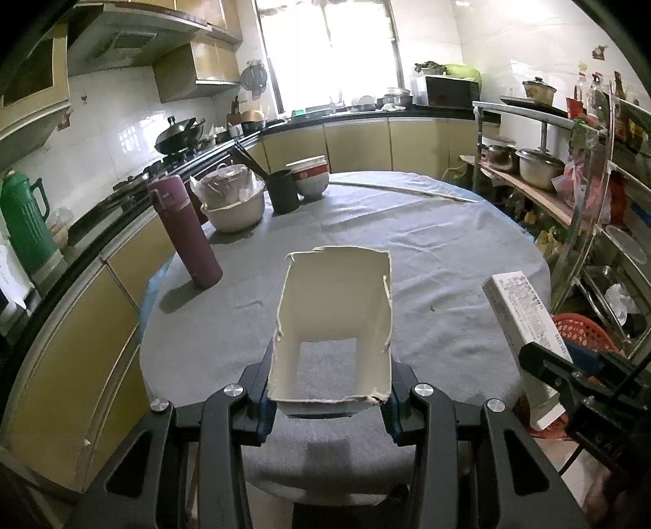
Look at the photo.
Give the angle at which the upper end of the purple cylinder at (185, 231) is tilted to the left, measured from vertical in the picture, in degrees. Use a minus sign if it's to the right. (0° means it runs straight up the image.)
25
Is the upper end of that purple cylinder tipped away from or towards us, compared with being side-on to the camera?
Towards.
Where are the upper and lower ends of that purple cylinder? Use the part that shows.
(162, 176) and (213, 285)
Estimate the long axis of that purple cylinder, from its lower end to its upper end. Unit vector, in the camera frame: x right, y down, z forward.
(-0.15, -0.78, -0.61)
